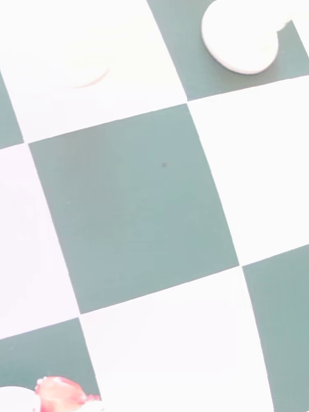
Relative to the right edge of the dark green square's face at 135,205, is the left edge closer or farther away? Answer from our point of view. closer
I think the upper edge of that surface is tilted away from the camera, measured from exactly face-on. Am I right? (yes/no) yes
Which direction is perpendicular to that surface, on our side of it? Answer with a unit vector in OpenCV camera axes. (0.20, -0.14, -0.97)
